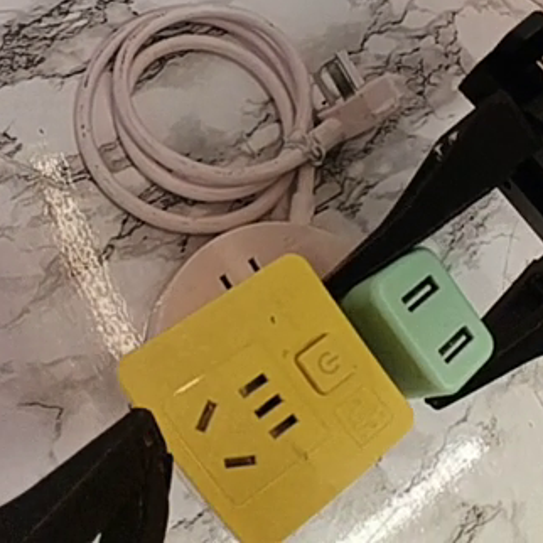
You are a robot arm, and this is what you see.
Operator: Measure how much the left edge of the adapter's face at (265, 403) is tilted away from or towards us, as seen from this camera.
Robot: 15 degrees towards us
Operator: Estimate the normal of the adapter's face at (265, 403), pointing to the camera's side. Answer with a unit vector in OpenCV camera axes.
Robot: (0.28, -0.21, -0.94)
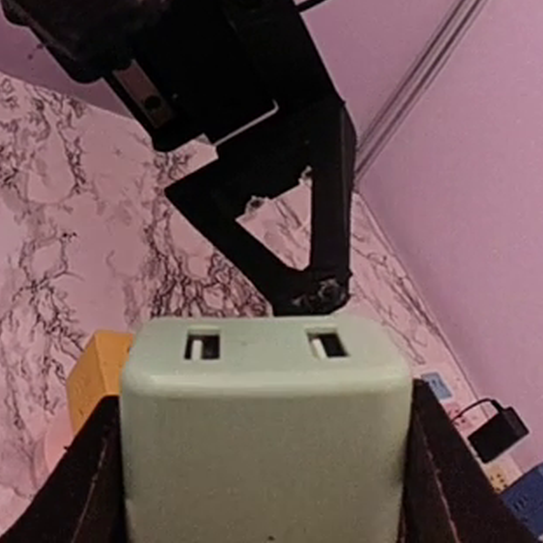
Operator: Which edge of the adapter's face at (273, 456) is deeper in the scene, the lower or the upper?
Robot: the lower edge
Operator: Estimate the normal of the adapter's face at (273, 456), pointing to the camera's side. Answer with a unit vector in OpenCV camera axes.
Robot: (0.09, 0.23, -0.97)
